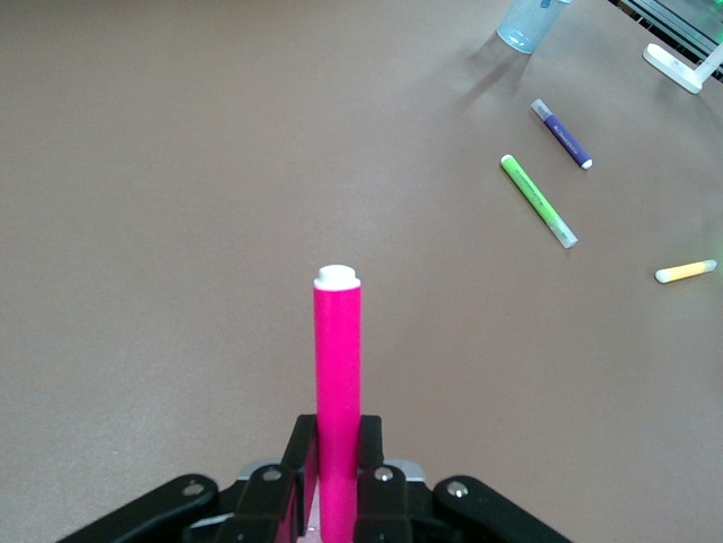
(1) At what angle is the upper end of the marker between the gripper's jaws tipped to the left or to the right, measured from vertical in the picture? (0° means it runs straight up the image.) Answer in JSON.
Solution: {"direction": "none", "degrees": 0}
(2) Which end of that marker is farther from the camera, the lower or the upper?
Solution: Lower.
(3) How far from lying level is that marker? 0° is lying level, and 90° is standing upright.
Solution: 41 degrees.
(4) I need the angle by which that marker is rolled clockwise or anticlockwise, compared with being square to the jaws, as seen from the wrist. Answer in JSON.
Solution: {"direction": "clockwise", "degrees": 2}
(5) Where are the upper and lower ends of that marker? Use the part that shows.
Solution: (339, 265) and (338, 542)
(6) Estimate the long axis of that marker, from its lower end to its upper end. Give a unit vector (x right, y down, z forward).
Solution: x=0.01, y=-0.99, z=-0.16
